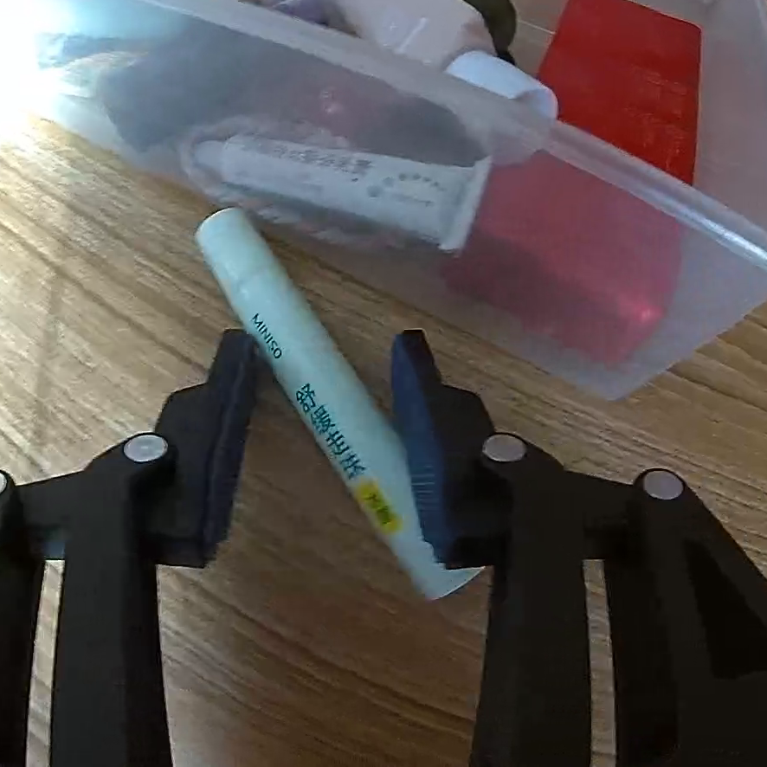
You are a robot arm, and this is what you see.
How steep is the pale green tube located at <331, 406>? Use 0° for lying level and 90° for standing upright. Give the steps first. Ends: upper <221, 210>; lower <448, 594>
Axis, lower to upper (right, down, forward): (-0.52, -0.83, 0.20)
Up: (0.10, -0.32, -0.94)
Result: 1 degree.
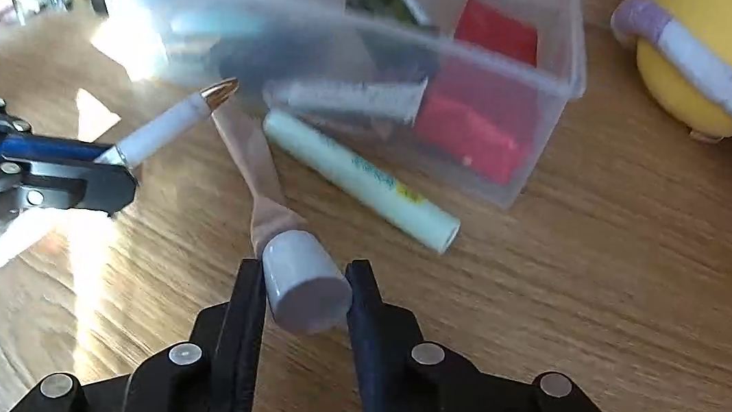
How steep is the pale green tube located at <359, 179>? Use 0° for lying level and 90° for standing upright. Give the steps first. Ends: left <265, 116>; right <452, 242>
Axis, right to left (right, down, forward): (-0.76, -0.53, 0.38)
Up: (0.08, -0.63, -0.78)
Result: 1 degree.
